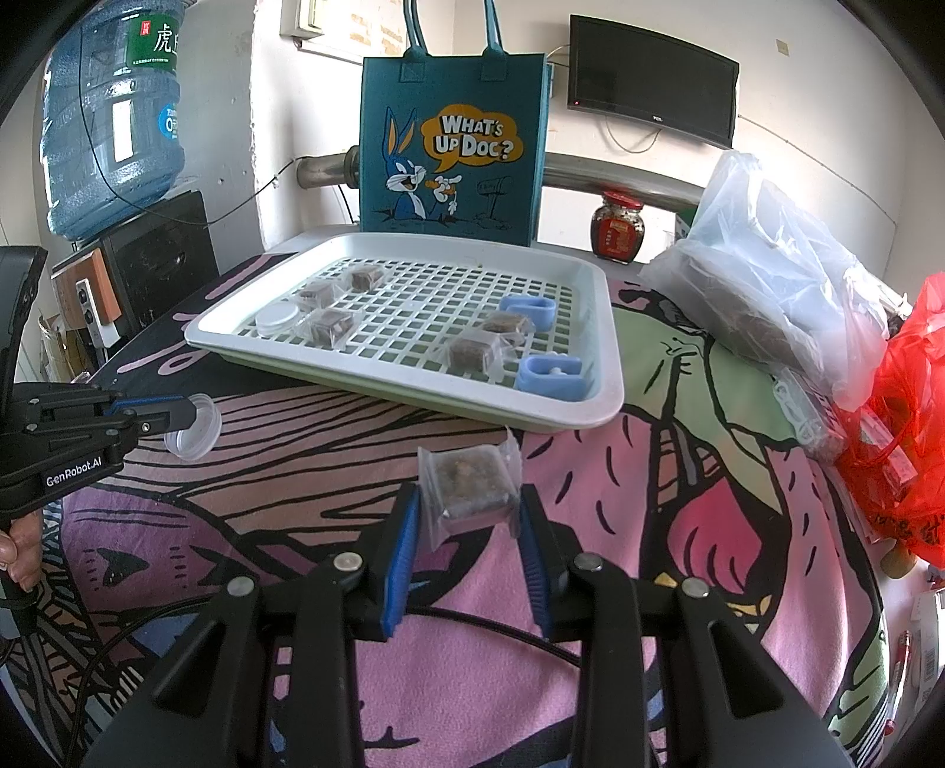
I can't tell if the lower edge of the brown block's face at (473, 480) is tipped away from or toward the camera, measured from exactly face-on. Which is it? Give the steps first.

Normal (right, down, forward): [-0.01, -0.72, -0.69]
Result: Toward

